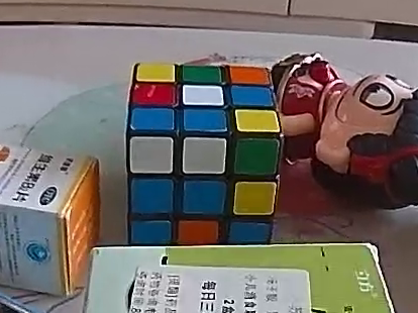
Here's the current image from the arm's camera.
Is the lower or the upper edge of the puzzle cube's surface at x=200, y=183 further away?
Lower
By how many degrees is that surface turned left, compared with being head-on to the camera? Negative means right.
-4
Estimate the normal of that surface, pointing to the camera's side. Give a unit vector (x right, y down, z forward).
(0.06, 0.53, -0.85)
